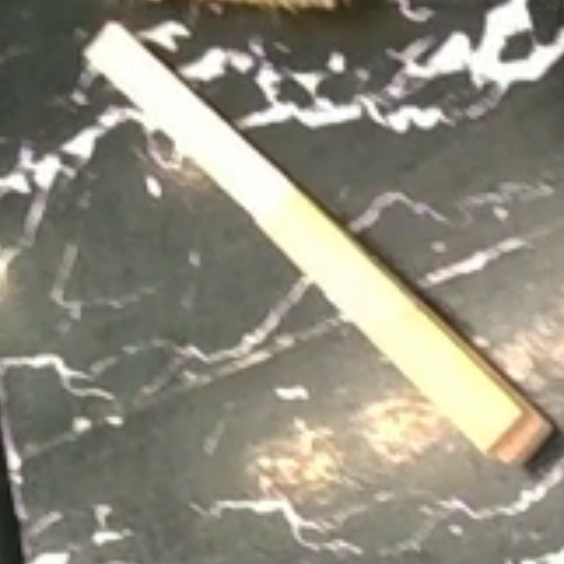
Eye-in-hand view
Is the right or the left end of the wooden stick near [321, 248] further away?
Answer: The left end
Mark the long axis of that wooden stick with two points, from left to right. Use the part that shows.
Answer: [98, 35] and [534, 452]
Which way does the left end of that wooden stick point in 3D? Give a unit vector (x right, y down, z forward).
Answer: (-0.54, -0.55, 0.64)
